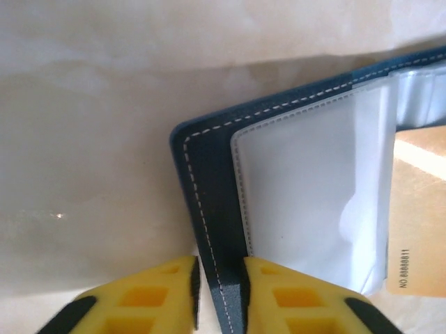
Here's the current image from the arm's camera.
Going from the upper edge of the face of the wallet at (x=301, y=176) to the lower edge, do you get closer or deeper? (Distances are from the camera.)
deeper
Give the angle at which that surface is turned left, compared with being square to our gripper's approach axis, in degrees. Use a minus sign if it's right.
-16
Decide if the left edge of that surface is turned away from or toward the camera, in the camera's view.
toward the camera
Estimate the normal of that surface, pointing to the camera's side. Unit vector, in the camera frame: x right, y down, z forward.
x=0.28, y=0.33, z=-0.90
